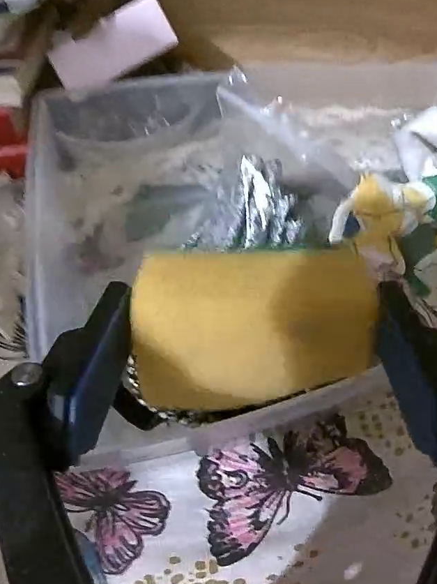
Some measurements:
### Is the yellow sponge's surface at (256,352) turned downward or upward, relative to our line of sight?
Downward.

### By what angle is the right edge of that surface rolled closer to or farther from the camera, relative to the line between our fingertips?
Farther from the camera by 4°.

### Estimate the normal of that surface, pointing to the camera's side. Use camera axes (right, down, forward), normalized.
[0.00, 0.22, -0.97]

